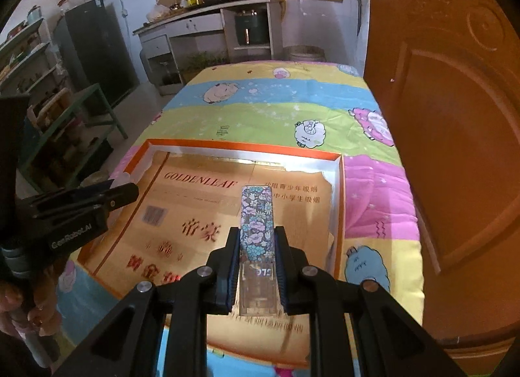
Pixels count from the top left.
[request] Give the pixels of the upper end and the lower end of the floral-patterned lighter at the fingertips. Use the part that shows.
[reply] (257, 185) and (259, 316)
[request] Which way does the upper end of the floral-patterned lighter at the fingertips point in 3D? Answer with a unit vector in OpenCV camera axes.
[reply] [-0.02, -0.82, 0.57]
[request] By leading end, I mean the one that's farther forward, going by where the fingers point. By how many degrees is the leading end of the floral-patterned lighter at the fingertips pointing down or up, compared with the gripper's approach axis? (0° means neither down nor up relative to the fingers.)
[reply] up by 38°
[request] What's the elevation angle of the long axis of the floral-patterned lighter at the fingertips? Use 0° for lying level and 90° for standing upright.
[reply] 1°
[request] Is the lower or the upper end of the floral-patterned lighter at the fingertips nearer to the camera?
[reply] lower
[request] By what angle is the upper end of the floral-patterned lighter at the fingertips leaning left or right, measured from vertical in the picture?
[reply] left by 1°
